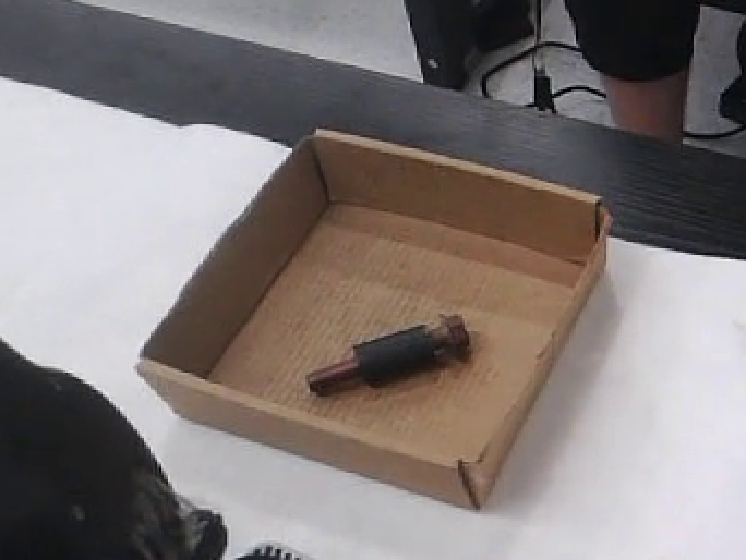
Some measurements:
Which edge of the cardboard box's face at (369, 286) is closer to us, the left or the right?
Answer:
Right
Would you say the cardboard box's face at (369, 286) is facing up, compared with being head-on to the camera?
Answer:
Yes
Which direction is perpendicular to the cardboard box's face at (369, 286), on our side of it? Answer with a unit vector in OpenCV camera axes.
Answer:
[-0.21, -0.64, -0.74]
